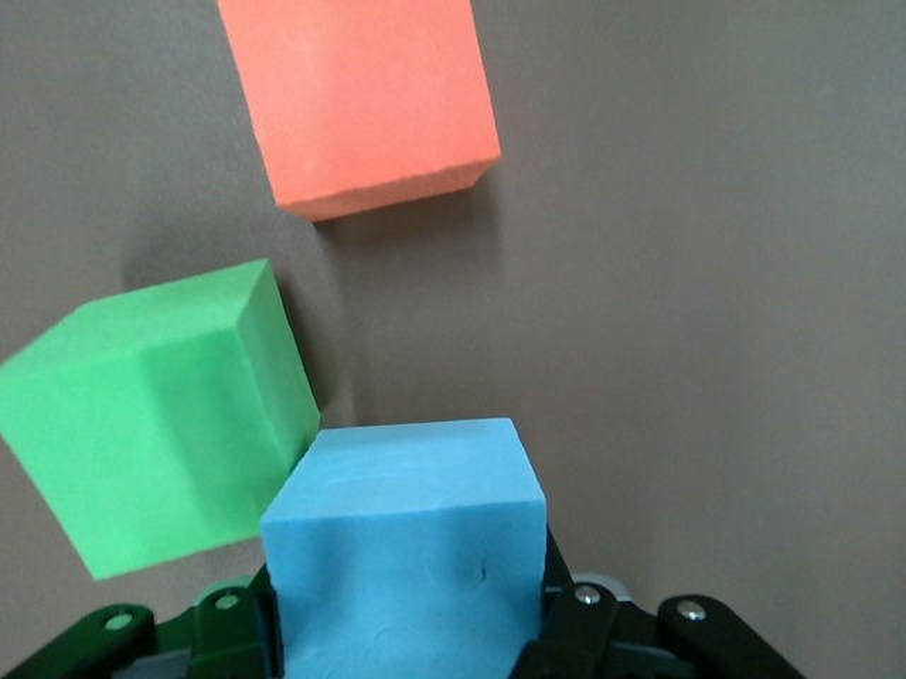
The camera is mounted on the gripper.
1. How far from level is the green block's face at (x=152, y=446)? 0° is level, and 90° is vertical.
8°
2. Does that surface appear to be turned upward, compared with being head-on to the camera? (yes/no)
no
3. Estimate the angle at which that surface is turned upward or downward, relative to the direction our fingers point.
downward by 7°
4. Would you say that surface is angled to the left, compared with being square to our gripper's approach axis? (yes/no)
no
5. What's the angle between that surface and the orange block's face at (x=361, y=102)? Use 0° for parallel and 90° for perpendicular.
8°
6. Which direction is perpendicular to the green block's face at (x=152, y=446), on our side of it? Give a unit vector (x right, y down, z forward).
(0.21, 0.22, -0.95)
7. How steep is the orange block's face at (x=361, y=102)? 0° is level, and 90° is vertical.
1°
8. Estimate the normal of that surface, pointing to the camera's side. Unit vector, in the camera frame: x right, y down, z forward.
(0.10, 0.15, -0.98)
